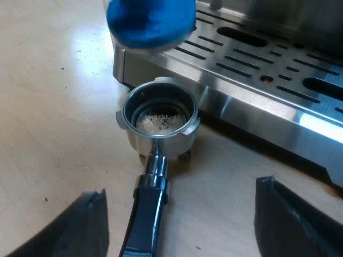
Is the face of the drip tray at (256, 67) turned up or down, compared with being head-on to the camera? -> up
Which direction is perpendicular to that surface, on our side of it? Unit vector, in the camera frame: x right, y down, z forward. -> [-0.04, -0.72, -0.70]
